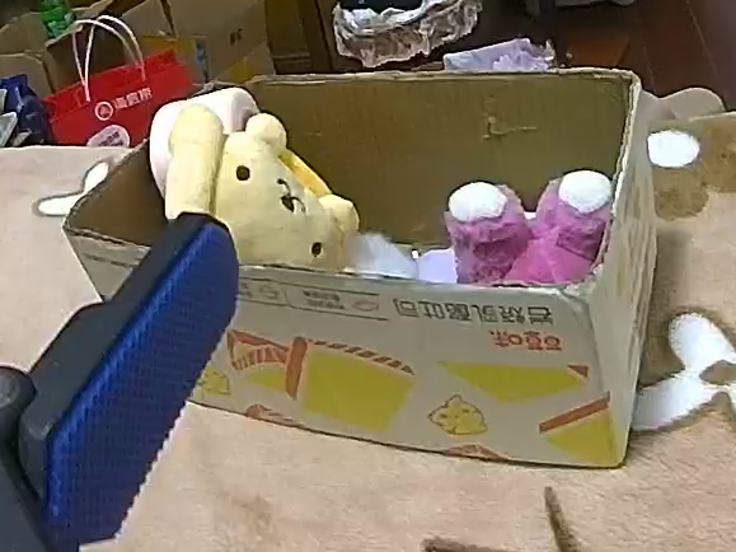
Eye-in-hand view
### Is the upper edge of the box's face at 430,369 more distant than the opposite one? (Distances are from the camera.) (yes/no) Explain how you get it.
Normal (right, down, forward): [-0.36, 0.68, -0.63]
Result: No

